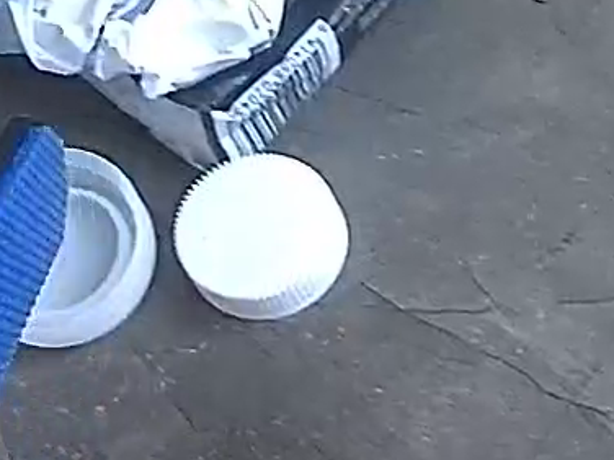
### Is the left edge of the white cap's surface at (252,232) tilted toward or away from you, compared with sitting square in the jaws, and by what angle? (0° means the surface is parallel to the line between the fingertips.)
8 degrees away from me

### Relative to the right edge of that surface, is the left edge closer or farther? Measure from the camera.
Farther

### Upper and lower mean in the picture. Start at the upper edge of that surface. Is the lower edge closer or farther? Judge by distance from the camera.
Closer

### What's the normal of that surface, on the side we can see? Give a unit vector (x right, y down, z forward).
x=-0.17, y=-0.41, z=-0.89

